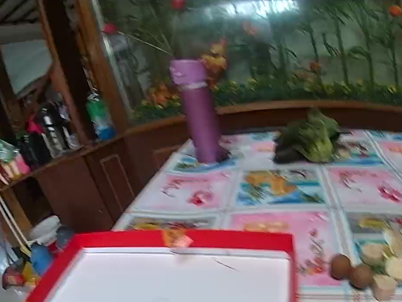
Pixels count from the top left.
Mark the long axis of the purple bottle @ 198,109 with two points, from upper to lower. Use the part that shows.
185,56 and 211,163
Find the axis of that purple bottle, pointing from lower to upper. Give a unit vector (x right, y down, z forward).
x=-0.23, y=-0.93, z=-0.28
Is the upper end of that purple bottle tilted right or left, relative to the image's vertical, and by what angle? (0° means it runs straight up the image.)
left by 14°
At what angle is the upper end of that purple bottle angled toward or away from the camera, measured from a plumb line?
0°
